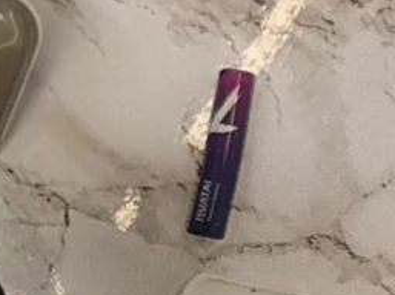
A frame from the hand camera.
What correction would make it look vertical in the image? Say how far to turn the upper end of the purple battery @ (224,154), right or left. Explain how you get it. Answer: Ends: upper (237,69); lower (205,237)
Result: Turn it 11 degrees left
